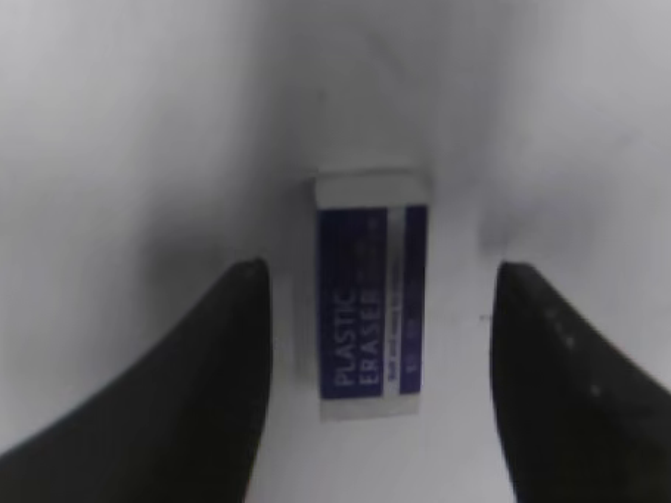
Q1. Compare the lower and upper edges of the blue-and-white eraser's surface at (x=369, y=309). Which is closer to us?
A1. Upper

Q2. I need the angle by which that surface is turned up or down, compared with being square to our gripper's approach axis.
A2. Down by 4 degrees

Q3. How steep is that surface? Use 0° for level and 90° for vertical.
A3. 3 degrees

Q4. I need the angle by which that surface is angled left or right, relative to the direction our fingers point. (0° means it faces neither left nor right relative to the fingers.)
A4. Right by 5 degrees

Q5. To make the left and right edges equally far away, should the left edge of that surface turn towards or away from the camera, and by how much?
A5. Turn it away from the camera by 6 degrees

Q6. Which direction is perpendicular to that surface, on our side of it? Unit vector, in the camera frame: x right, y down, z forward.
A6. [0.05, 0.58, -0.81]

